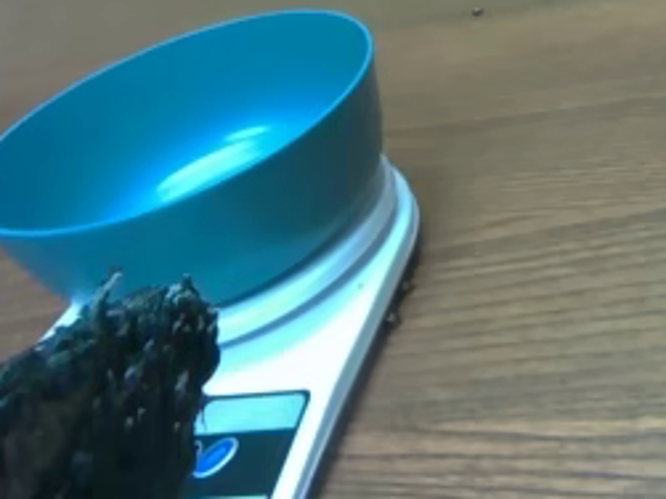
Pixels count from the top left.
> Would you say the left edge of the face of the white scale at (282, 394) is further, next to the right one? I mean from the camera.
yes
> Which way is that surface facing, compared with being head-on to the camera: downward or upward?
upward
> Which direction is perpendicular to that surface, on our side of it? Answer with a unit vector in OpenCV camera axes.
[-0.36, -0.70, -0.61]
